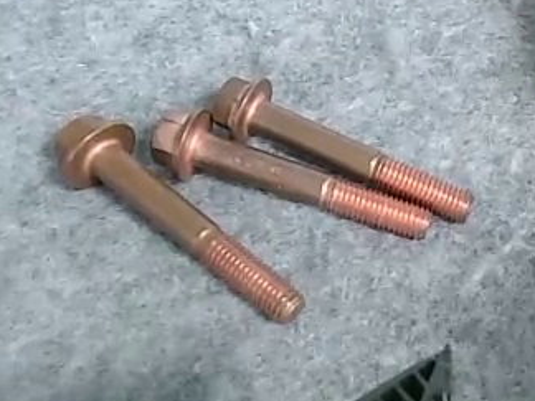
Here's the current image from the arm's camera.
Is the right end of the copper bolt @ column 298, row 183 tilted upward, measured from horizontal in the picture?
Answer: No.
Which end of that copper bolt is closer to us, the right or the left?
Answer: Right.
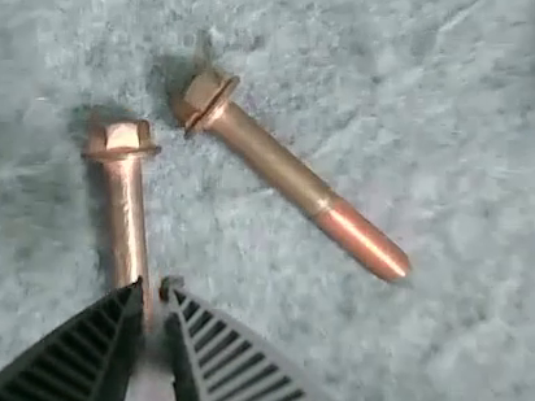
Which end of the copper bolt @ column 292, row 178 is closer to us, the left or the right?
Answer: Left.
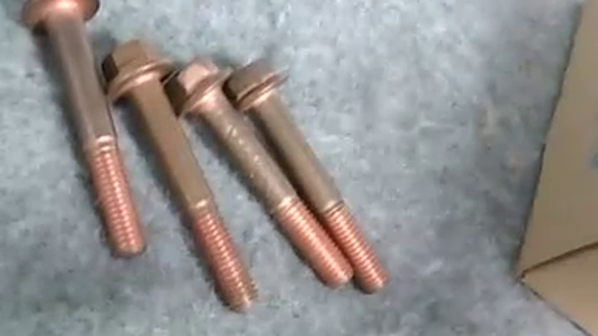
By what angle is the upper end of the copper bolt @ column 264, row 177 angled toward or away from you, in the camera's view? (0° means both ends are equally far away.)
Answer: 5° toward.
